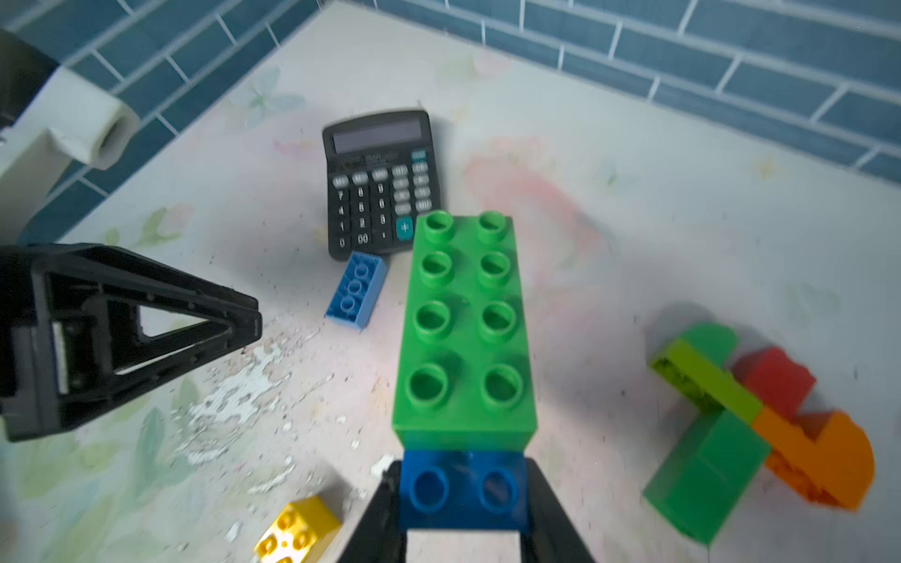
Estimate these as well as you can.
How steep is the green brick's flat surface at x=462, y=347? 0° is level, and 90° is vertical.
11 degrees

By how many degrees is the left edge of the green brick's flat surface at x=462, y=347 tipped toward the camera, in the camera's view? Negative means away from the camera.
0

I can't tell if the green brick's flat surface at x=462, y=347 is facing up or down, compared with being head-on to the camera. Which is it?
up

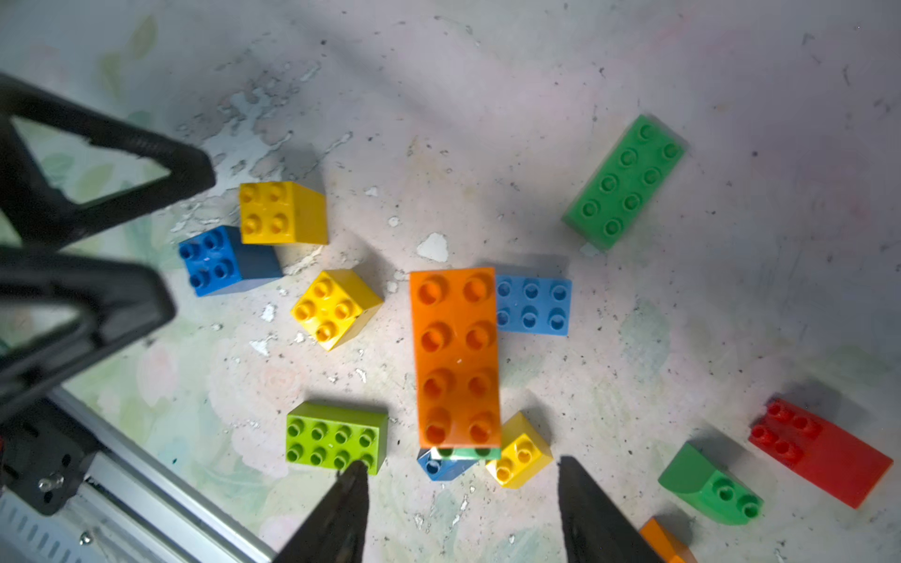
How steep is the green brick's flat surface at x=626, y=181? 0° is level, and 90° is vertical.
4 degrees

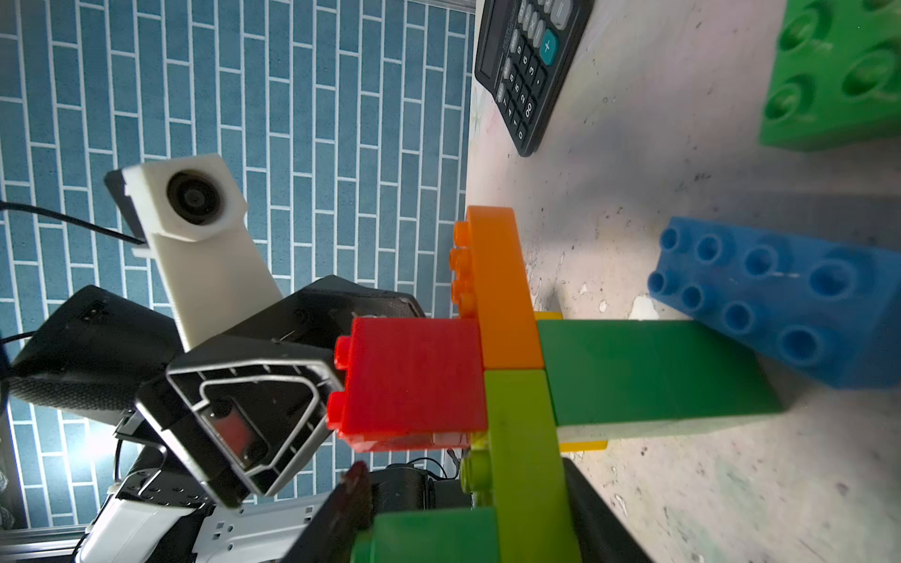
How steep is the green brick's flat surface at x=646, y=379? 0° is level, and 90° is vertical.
88 degrees

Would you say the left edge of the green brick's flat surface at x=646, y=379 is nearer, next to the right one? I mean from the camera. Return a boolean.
true

